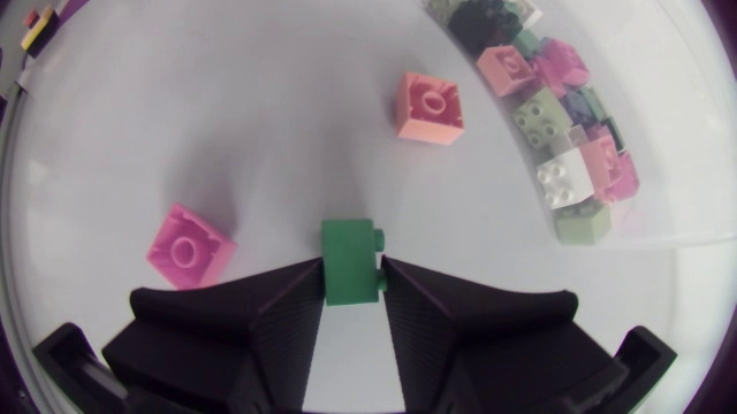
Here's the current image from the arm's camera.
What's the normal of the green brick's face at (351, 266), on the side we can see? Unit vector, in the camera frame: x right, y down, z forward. x=0.09, y=-0.36, z=-0.93
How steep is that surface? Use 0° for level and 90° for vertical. 11°
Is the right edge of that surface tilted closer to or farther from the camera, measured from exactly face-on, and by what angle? 1° farther from the camera
